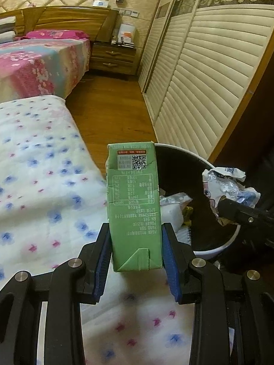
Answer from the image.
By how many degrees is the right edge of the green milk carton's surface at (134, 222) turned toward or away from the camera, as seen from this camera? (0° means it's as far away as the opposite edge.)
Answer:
1° toward.
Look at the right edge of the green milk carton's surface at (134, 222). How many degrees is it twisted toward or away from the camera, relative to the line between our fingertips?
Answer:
1° toward.
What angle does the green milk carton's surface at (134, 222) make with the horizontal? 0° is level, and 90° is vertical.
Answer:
37°.
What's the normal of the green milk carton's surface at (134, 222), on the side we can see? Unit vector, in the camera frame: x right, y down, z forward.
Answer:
(0.00, -0.18, -0.98)
